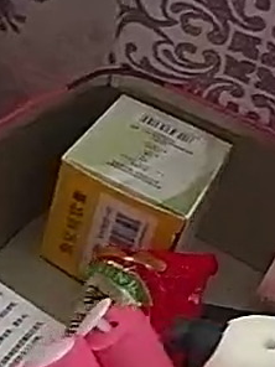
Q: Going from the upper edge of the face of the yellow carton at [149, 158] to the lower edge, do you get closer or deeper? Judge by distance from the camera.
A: closer
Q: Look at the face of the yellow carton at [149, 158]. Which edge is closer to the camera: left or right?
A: left
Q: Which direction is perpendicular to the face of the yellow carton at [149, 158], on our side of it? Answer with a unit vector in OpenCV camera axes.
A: [0.27, -0.74, -0.61]
